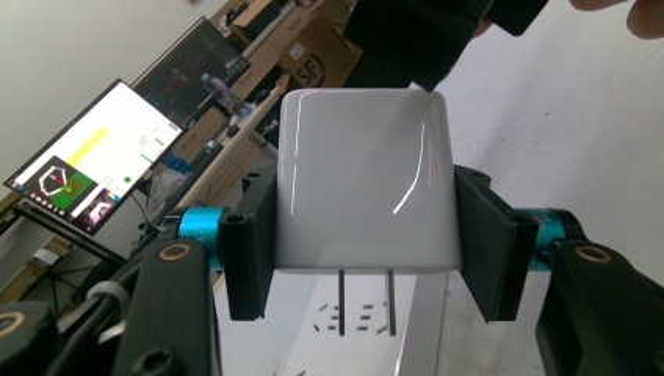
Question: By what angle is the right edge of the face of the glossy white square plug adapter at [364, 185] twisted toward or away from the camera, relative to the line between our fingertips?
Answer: toward by 1°

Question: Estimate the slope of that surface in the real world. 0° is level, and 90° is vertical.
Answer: 54°

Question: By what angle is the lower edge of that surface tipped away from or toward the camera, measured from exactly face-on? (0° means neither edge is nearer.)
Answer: toward by 18°

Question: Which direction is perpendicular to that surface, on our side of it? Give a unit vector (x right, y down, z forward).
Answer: [-0.01, -0.30, -0.95]

